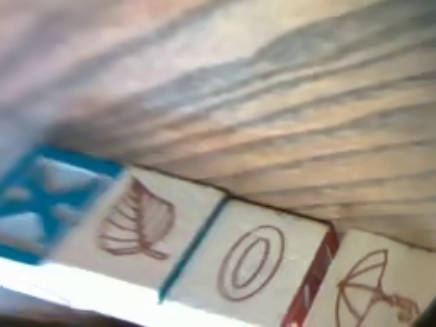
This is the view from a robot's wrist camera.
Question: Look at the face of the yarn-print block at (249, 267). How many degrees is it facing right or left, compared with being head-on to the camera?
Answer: Left by 14 degrees

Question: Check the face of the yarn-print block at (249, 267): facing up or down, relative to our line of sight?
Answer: Up

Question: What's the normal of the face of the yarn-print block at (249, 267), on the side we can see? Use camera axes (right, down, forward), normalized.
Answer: [-0.25, -0.53, -0.81]

